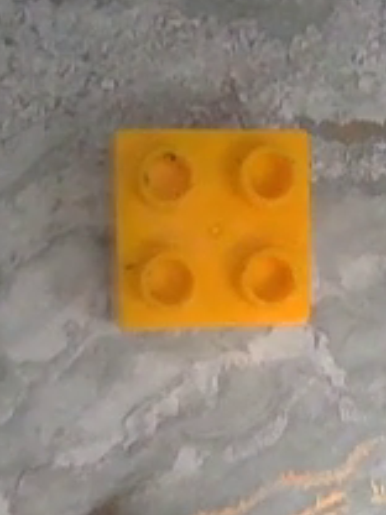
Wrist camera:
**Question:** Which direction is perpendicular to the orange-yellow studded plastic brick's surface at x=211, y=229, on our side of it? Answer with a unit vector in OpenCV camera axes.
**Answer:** [0.13, 0.02, -0.99]

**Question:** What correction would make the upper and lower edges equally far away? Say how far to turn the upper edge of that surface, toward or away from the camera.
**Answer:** 0 degrees.

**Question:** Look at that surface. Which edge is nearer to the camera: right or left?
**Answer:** The left edge.

